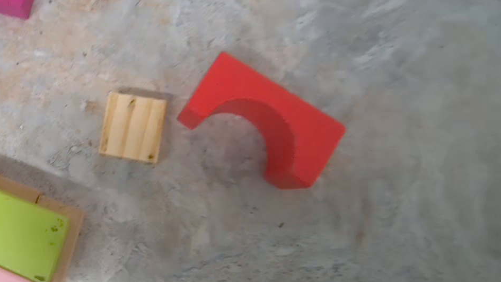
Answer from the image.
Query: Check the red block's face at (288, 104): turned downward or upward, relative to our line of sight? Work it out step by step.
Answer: Normal (right, down, forward): x=0.34, y=-0.15, z=-0.93
Result: Up
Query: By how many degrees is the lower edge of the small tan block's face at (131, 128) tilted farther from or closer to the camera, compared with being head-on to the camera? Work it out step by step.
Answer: Normal (right, down, forward): x=0.34, y=-0.14, z=-0.93
Result: 10° closer
